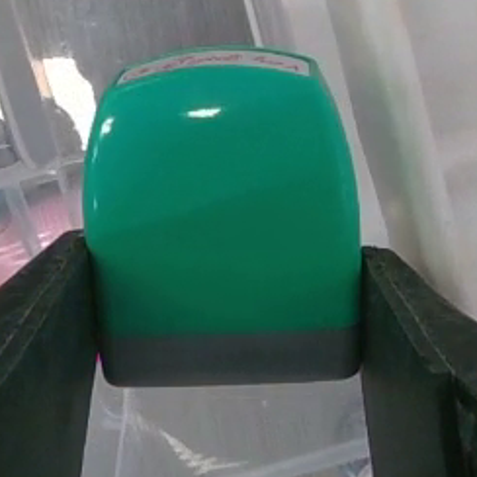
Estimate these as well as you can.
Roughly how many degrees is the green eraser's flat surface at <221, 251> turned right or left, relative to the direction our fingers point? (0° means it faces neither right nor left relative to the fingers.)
0 degrees
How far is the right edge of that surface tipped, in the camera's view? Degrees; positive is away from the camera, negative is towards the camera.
-2
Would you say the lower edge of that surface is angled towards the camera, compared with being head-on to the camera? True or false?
False
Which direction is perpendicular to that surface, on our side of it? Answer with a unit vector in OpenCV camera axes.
[-0.01, 0.30, -0.95]
